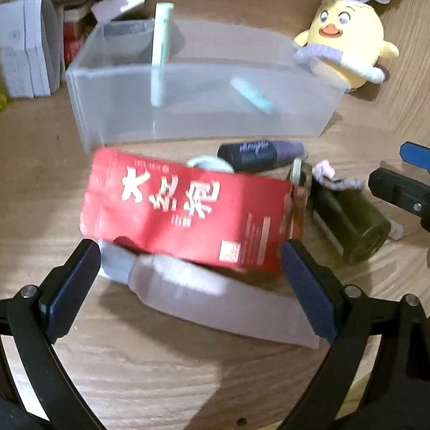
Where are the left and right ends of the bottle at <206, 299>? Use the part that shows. <94, 251> and <324, 327>
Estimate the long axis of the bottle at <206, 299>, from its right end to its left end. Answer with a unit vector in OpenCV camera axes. (-0.92, -0.37, -0.11)
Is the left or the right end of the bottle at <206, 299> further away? Right
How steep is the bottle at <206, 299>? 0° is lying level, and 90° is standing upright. 7 degrees
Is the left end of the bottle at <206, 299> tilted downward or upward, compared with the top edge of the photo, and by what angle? 18 degrees up
